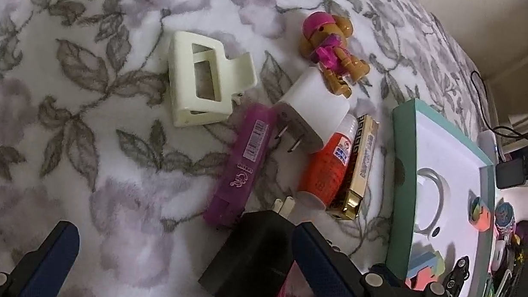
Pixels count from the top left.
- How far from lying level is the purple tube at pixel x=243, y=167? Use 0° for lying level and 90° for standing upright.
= 0 deg
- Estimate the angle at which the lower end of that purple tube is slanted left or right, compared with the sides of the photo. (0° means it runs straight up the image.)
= 20 deg left
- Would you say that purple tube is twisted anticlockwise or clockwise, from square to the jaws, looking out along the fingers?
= clockwise
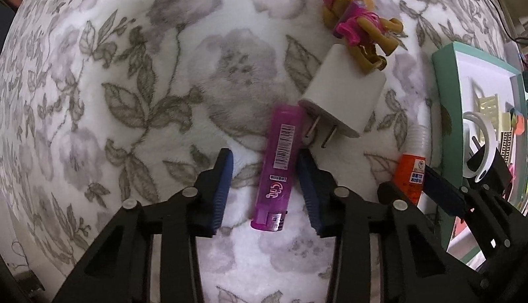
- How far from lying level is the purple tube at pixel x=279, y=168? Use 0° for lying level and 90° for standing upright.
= 0 deg
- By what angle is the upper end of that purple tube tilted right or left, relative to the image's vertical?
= 12 deg right
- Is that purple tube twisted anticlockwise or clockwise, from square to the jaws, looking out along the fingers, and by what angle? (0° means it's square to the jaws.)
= 12 deg clockwise
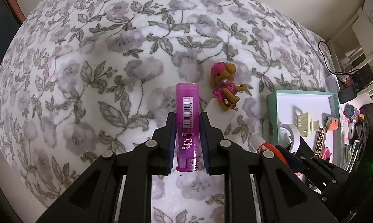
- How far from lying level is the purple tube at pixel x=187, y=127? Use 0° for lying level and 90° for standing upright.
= 14 deg
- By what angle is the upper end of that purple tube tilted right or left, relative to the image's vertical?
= 0 deg
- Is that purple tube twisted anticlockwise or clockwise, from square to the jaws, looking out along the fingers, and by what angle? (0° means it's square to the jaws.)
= 0 deg
